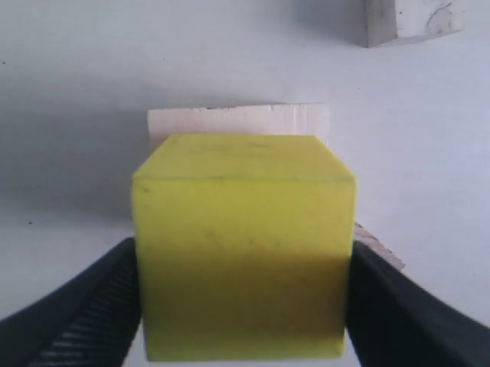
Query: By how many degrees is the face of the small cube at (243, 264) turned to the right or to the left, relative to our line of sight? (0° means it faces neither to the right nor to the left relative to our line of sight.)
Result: right by 3°
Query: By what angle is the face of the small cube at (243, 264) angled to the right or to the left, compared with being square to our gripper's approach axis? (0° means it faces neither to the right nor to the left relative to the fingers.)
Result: right by 3°
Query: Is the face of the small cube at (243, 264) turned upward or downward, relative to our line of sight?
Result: down
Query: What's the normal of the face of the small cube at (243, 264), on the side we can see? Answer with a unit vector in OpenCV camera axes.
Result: (0.05, 0.30, -0.95)
